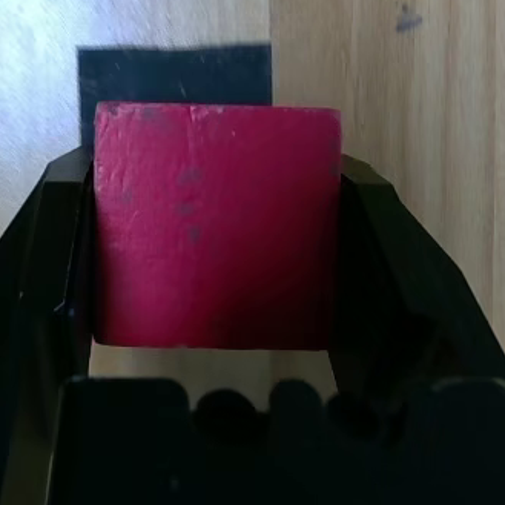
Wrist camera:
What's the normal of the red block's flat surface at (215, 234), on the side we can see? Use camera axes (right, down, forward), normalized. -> x=0.22, y=0.17, z=-0.96
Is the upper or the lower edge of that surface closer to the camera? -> upper
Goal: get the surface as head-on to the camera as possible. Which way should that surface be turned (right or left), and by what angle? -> turn it 9° left
